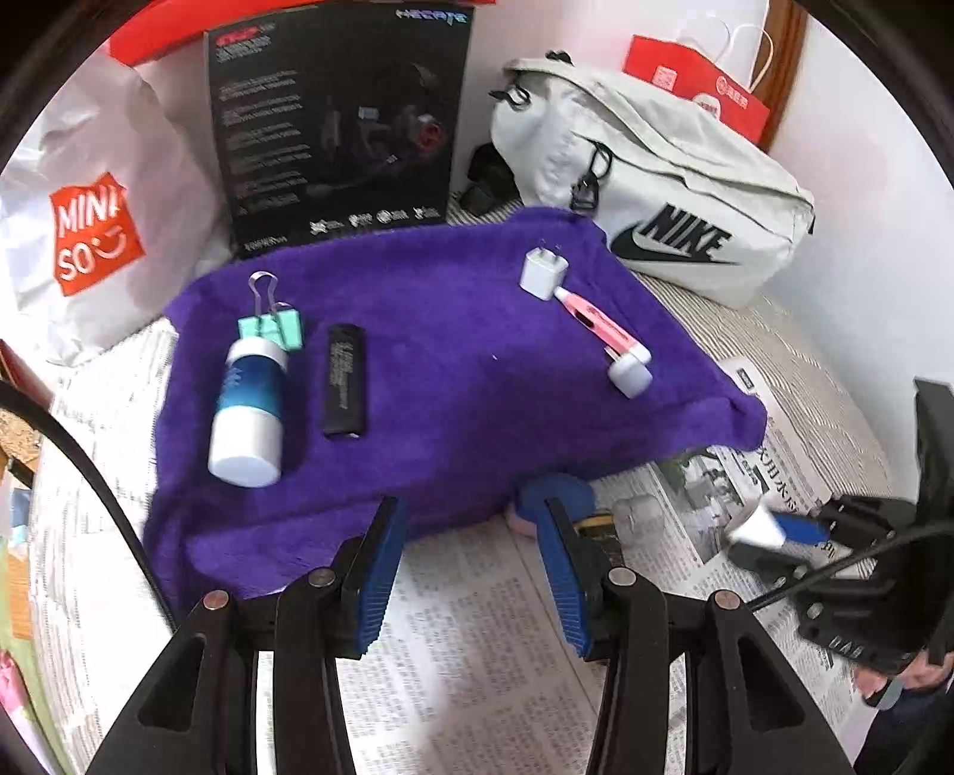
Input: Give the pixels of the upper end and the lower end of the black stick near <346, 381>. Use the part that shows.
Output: <347, 324> and <346, 438>
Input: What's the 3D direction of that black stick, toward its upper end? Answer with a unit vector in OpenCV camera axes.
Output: (-0.20, -0.80, 0.57)
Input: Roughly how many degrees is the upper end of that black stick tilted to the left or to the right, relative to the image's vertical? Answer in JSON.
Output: {"direction": "none", "degrees": 0}
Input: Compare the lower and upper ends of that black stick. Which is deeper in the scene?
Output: Upper.
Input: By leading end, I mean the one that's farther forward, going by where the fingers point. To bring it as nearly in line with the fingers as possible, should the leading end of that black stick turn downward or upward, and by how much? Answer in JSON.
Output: {"turn": "down", "degrees": 43}
